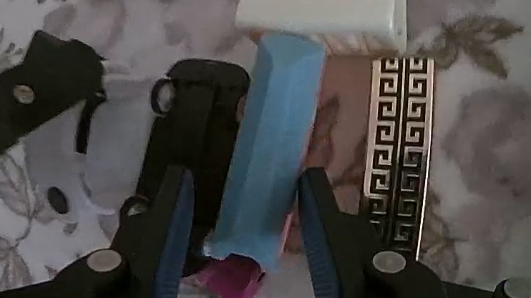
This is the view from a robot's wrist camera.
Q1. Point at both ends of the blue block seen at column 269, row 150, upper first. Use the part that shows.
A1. column 293, row 35 and column 243, row 265

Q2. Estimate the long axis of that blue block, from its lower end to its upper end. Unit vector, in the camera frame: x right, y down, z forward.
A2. x=0.21, y=-0.98, z=0.01

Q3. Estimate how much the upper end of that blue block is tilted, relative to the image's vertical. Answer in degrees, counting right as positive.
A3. 12

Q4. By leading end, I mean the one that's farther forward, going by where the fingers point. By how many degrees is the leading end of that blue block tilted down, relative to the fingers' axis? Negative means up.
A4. -64

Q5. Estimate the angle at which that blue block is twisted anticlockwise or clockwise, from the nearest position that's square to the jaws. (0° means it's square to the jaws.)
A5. Clockwise by 13°.

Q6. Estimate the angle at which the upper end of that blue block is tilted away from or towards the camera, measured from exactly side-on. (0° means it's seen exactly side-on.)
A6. Away by 1°.

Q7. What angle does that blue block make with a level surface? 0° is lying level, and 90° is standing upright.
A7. 0°.

